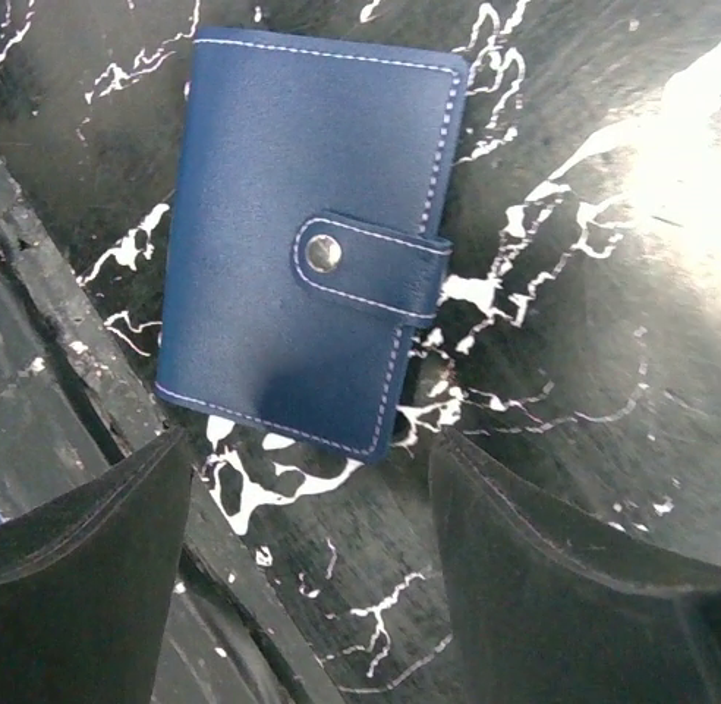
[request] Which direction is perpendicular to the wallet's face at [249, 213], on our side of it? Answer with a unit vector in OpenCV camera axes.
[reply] (-0.29, 0.15, -0.94)
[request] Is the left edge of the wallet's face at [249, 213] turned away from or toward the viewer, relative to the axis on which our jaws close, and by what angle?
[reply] 22° away from the viewer
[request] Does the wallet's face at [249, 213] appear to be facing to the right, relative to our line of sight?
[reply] No
